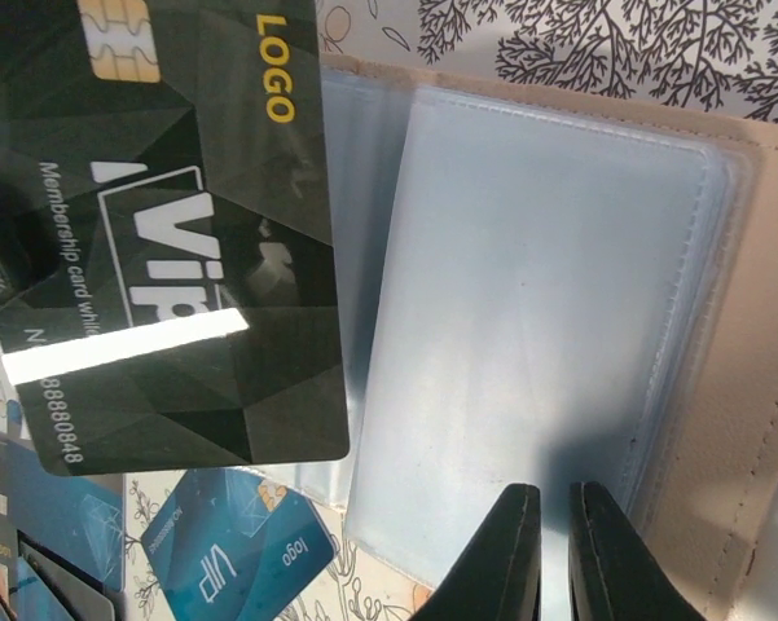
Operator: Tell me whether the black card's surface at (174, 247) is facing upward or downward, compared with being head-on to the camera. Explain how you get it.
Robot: Normal (right, down, forward): (0.01, 0.35, -0.94)
Result: Down.
